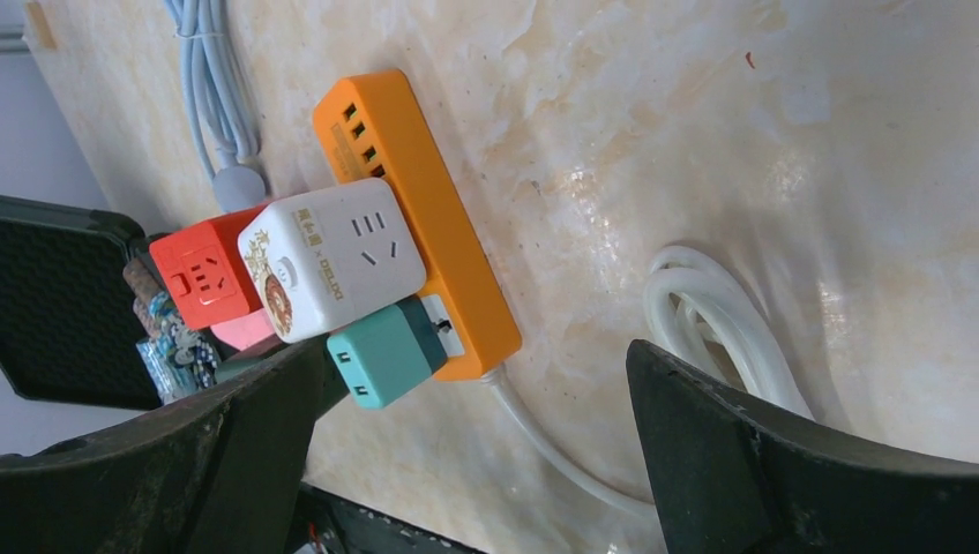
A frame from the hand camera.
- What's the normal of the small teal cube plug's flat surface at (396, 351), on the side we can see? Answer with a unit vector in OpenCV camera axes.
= [0.64, -0.19, -0.74]
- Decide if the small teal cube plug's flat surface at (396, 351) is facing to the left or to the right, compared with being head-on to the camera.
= Right
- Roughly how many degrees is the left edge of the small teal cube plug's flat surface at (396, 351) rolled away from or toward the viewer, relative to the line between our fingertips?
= Toward by 39 degrees
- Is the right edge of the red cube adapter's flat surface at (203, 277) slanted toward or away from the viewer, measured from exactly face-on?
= Toward
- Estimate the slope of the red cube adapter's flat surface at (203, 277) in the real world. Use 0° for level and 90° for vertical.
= 24 degrees
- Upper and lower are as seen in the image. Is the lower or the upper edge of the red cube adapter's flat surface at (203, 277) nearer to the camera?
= Upper
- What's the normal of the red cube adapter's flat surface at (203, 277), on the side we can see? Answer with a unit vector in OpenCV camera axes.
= [-0.31, 0.28, -0.91]
